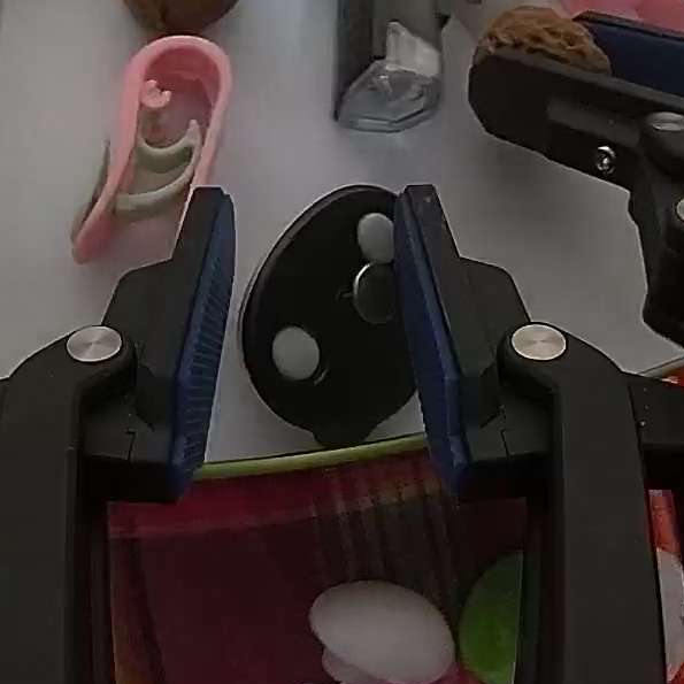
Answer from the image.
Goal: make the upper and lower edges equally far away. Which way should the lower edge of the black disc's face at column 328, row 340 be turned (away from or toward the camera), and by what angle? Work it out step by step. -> Normal (right, down, forward): [0.27, 0.40, -0.88]
Result: Turn it toward the camera by 24°
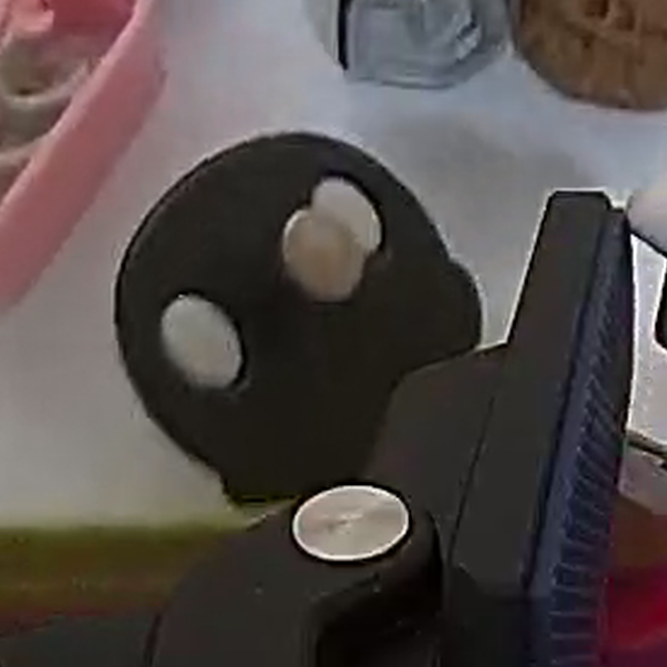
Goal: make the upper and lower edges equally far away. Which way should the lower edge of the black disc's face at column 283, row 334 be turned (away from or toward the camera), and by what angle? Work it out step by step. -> Normal (right, down, forward): [0.34, -0.21, -0.92]
Result: Turn it away from the camera by 13°
